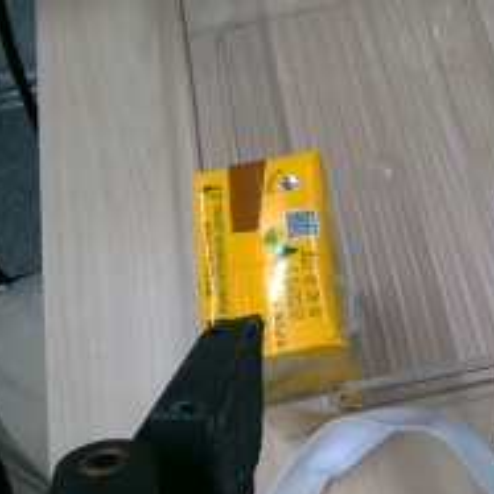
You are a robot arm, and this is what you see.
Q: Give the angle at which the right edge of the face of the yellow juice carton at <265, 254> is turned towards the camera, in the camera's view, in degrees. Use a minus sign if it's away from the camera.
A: 14
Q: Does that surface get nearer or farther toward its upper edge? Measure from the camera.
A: Farther
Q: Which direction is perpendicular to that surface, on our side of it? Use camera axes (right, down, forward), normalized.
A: [-0.25, -0.44, -0.86]
